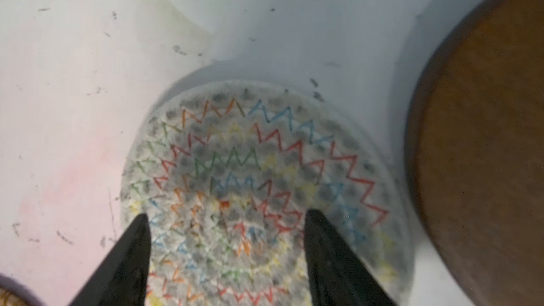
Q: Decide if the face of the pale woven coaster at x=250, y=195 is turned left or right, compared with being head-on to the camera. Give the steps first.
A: Normal (right, down, forward): x=-0.17, y=0.35, z=-0.92
Result: Left.
